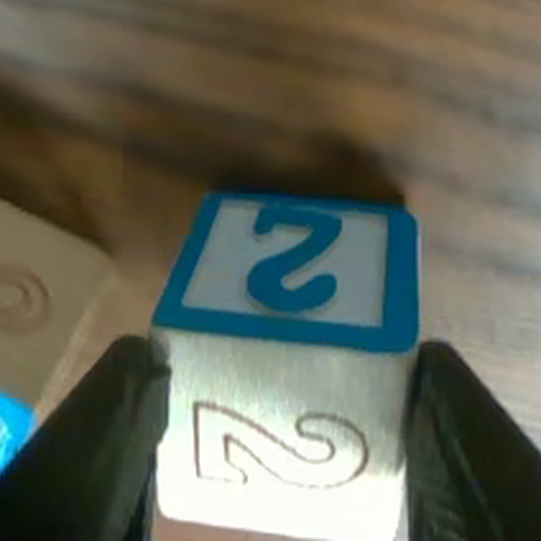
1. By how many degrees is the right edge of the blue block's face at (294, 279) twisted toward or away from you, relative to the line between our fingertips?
1° away from me
